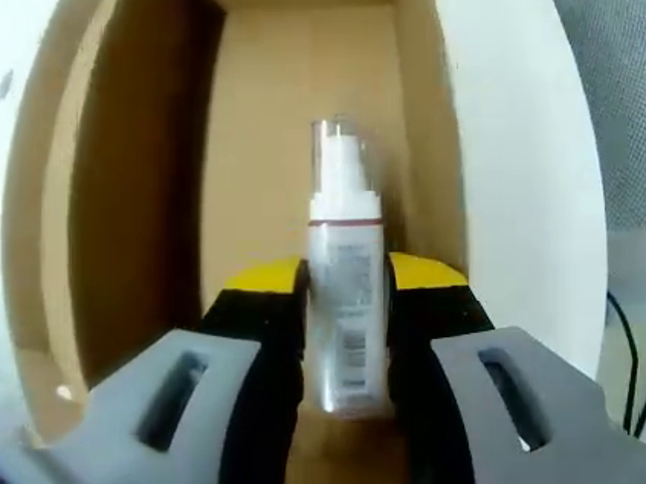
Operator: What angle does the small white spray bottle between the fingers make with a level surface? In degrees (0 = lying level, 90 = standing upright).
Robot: 11°
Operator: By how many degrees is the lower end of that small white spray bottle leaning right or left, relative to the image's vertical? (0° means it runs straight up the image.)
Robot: right by 2°
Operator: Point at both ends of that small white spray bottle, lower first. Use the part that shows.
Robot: column 351, row 417 and column 341, row 116
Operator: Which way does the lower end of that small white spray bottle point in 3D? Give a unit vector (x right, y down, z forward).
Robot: [0.01, 0.99, -0.14]
